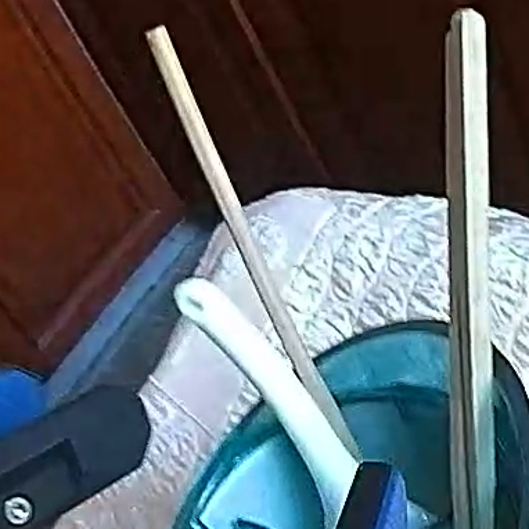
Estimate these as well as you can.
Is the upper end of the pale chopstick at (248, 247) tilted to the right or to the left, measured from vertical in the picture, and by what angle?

25° left.

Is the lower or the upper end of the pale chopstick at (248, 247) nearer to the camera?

Upper.

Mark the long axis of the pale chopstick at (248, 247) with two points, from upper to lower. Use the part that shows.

(154, 27) and (353, 463)

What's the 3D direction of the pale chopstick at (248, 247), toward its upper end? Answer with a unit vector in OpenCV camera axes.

x=-0.41, y=-0.88, z=-0.24

